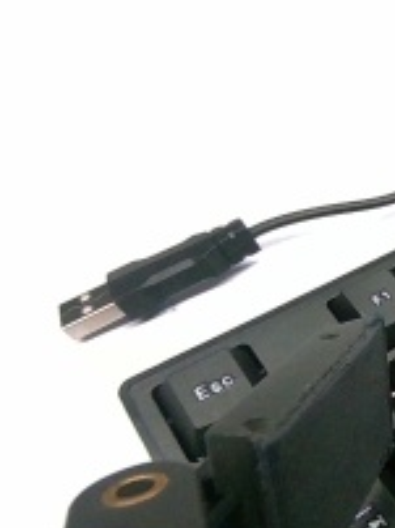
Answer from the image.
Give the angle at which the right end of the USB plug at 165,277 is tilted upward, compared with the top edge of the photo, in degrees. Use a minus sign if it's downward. 27
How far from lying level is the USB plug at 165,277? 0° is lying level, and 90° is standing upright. 7 degrees
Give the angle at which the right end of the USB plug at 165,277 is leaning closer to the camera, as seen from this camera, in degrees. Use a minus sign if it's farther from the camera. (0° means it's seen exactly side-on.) 3
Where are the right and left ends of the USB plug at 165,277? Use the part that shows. 251,232 and 65,329
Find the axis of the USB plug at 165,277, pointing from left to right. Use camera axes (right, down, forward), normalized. [0.85, -0.53, -0.01]
